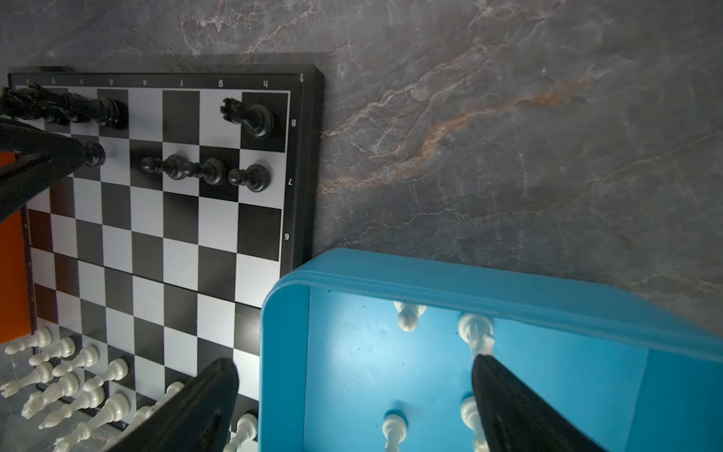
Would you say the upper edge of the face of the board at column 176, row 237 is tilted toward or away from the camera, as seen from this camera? toward
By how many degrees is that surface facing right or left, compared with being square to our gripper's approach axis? left by 17 deg
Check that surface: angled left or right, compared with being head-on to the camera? left
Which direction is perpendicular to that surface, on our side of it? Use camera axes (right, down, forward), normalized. x=-0.24, y=0.12, z=-0.96
